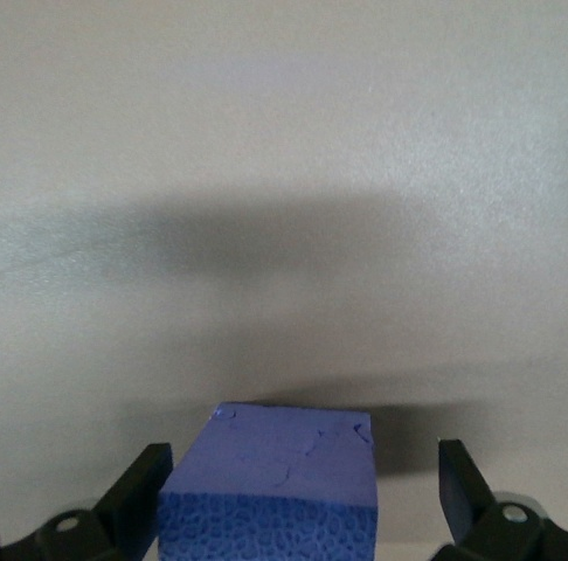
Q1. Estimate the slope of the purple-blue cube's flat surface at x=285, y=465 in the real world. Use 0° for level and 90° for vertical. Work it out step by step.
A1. Normal (right, down, forward): (0.05, -0.99, -0.15)
Up: (-0.15, 0.14, -0.98)
Result: 90 degrees.

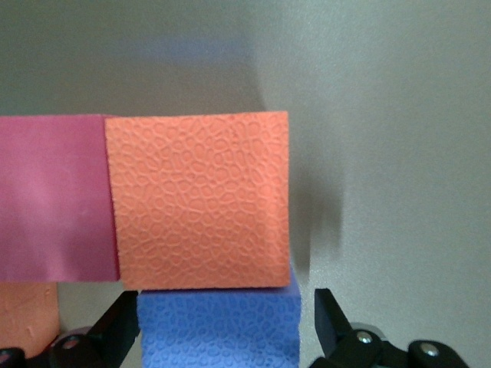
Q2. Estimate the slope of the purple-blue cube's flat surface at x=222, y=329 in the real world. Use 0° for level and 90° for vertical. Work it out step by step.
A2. Normal (right, down, forward): (-0.02, 0.15, -0.99)
Up: (-0.01, 0.15, -0.99)
Result: 1 degree.

